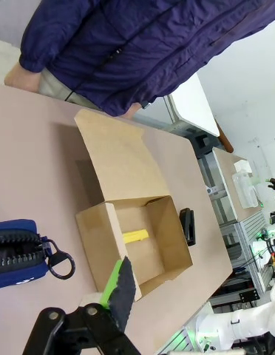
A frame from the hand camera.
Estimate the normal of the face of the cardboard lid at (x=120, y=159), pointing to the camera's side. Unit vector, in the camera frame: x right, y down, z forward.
x=0.72, y=-0.48, z=-0.50

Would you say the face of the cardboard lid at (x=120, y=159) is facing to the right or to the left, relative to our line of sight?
right

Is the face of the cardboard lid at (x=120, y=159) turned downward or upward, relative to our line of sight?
up

